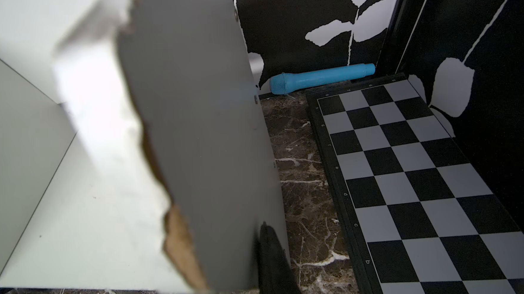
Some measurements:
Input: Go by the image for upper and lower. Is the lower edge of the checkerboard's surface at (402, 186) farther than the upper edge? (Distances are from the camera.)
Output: Nope.
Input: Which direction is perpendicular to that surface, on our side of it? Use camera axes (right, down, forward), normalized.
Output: [-0.18, -0.48, -0.86]
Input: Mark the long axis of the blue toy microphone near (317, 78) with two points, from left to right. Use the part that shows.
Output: (270, 86) and (374, 68)
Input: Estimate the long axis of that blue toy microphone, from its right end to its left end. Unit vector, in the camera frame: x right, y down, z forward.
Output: [-0.99, 0.16, -0.06]
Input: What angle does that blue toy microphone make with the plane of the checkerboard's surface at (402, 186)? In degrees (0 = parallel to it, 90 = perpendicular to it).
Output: 9°.
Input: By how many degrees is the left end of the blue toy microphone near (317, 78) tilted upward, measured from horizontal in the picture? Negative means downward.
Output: -10
